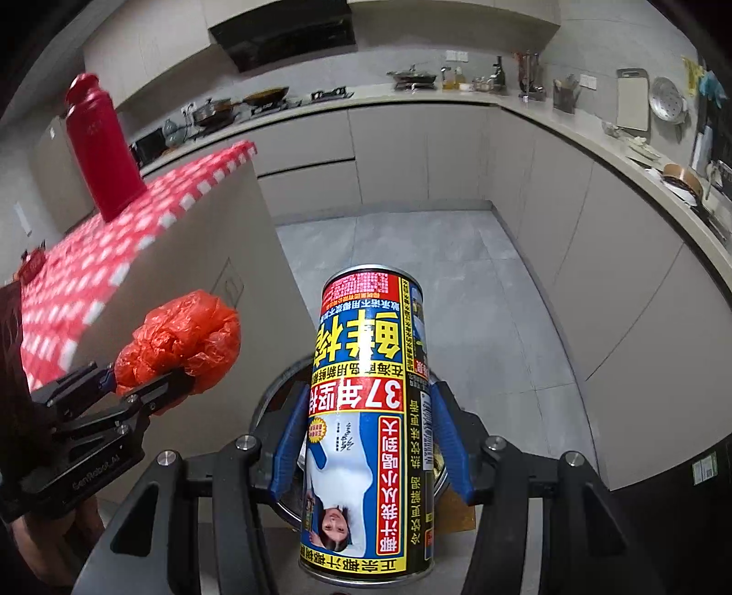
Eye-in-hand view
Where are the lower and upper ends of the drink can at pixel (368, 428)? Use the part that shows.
(364, 586) and (372, 265)
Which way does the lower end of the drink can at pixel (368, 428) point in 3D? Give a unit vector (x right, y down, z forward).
(-0.03, 0.84, -0.55)
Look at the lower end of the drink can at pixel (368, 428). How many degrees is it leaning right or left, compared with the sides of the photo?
Left by 2°.
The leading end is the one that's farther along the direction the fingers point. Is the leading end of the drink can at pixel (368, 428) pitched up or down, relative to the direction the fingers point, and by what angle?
Up by 45°.
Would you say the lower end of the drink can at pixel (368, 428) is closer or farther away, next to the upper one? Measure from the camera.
Closer.
